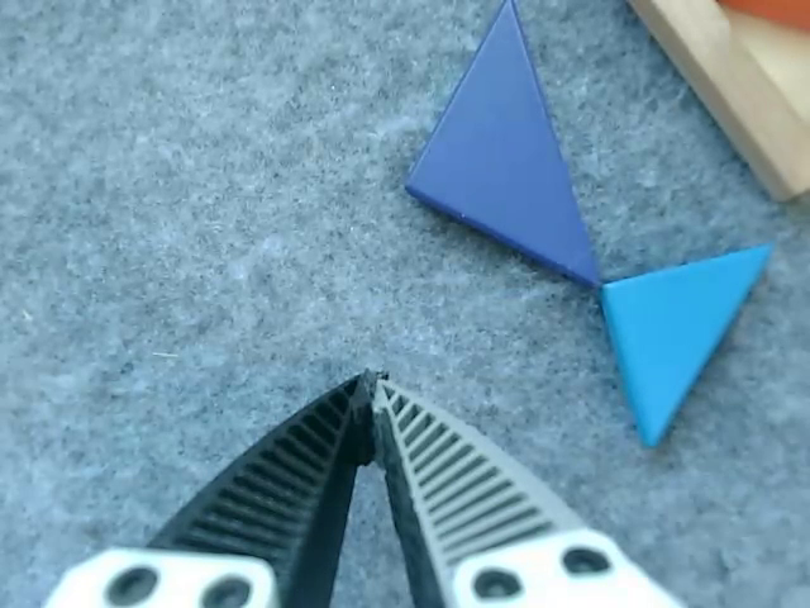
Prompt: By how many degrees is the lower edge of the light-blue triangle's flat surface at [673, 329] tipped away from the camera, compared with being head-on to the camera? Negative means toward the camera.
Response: -2

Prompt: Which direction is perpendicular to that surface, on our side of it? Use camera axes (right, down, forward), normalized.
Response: (-0.16, -0.08, -0.98)

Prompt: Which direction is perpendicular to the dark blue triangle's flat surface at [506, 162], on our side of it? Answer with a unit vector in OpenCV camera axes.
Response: (-0.16, -0.06, -0.99)

